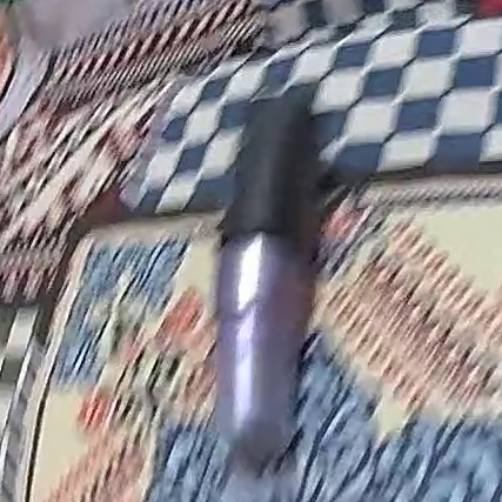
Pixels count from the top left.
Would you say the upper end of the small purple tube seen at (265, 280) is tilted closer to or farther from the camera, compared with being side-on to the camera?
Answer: farther from the camera
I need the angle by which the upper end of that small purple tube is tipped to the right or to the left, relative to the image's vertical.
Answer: to the right by 6°
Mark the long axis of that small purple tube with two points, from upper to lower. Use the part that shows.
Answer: (297, 91) and (254, 471)
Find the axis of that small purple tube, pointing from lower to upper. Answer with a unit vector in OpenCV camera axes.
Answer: x=0.14, y=-0.91, z=0.39
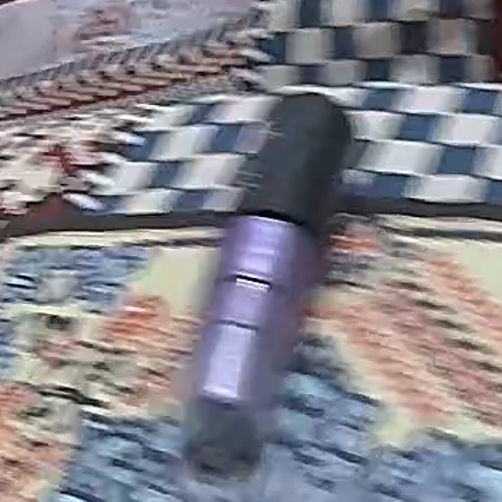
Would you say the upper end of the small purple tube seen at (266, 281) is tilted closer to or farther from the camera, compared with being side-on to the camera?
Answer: farther from the camera
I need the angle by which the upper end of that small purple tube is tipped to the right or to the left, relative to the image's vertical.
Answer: to the right by 16°
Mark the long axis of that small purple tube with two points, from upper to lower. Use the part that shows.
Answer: (328, 96) and (217, 471)
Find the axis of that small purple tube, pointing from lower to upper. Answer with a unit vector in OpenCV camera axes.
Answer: x=0.24, y=-0.78, z=0.58
